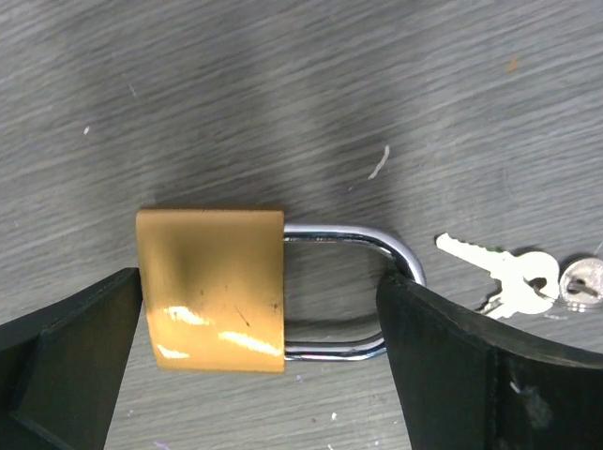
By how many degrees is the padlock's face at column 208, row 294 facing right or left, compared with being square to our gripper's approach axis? left by 5 degrees
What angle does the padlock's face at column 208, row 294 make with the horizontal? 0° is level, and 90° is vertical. 6 degrees
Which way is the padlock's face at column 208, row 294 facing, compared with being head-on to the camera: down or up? down
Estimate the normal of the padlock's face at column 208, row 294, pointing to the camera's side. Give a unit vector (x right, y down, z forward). (0.02, 0.24, -0.97)
